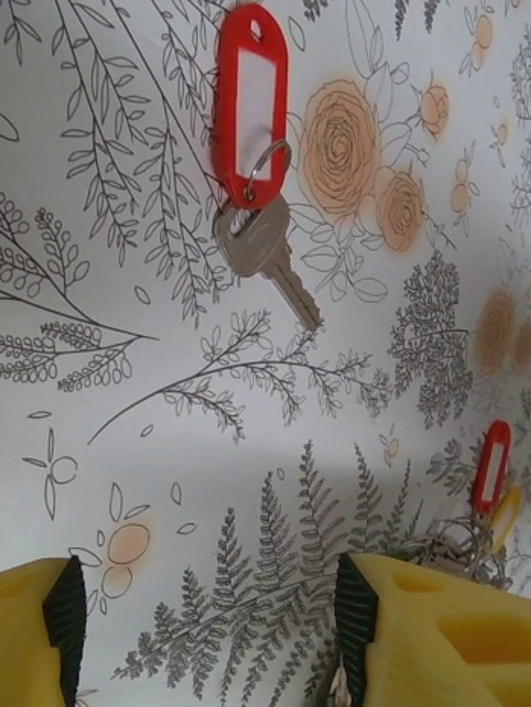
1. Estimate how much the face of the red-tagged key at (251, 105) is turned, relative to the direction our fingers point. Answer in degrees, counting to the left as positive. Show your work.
Normal (right, down, forward): x=0.71, y=0.12, z=-0.69
Fingers: x=-0.10, y=-0.42, z=0.90
Result: -41
